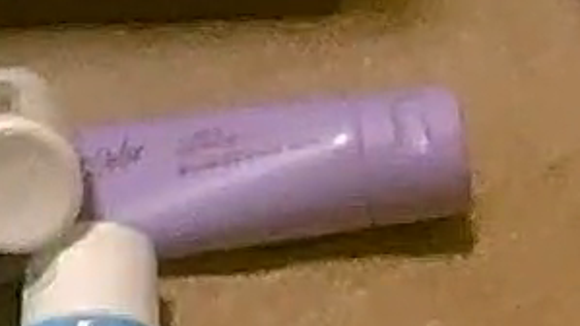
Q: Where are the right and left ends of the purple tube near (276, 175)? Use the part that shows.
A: (467, 152) and (84, 198)
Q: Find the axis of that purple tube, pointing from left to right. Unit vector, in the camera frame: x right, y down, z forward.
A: x=0.99, y=-0.12, z=-0.02
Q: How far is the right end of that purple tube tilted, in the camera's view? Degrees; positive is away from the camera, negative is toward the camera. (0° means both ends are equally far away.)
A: -2
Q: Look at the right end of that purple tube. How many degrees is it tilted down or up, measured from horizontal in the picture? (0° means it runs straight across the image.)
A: 7° up.
